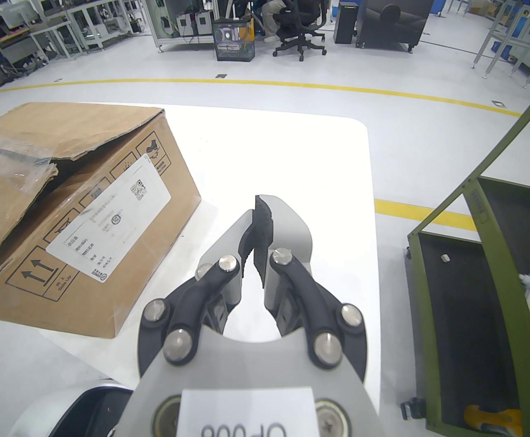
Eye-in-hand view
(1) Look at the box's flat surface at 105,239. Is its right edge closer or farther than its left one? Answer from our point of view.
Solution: Farther.
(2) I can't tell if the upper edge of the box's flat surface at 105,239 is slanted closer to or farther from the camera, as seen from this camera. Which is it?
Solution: Closer to the camera.
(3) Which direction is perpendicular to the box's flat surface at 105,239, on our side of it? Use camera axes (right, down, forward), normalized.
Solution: (0.94, 0.25, -0.23)
